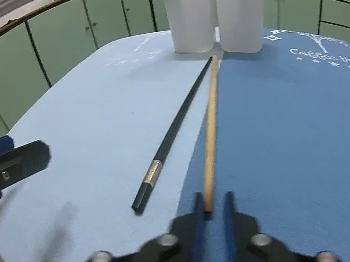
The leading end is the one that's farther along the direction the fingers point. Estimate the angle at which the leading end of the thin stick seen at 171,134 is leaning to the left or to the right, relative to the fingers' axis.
12° right
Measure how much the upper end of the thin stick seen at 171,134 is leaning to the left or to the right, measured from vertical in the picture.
26° right
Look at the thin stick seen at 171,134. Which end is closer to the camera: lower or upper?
lower
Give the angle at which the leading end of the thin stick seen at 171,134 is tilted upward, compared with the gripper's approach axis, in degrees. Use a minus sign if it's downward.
31
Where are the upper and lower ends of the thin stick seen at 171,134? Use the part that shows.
211,57 and 135,213
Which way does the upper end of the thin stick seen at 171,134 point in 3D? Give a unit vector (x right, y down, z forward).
(0.31, -0.65, 0.69)
